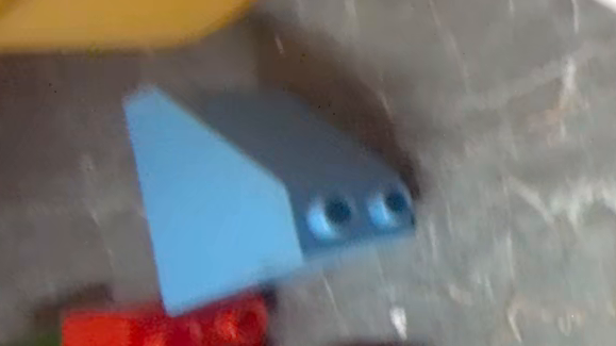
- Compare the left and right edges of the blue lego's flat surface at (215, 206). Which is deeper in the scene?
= the left edge
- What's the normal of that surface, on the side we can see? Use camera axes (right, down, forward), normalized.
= (-0.75, 0.06, -0.66)
